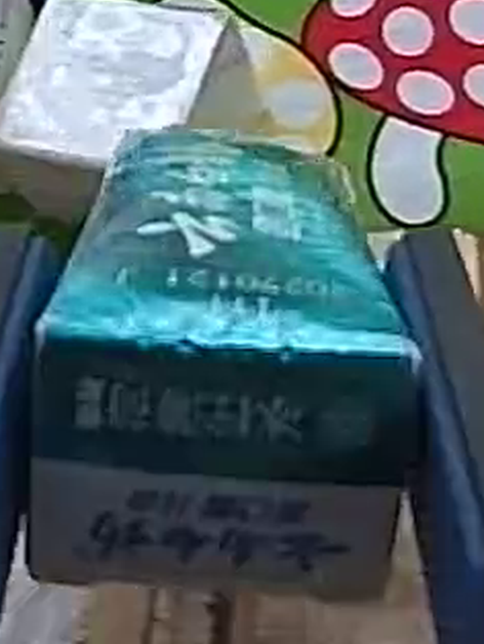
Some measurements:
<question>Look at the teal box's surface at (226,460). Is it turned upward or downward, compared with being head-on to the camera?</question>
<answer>Down</answer>
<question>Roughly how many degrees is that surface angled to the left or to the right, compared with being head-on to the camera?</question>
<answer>Right by 1 degree</answer>
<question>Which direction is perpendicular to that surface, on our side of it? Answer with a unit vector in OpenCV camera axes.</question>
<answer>[0.02, 0.38, -0.92]</answer>
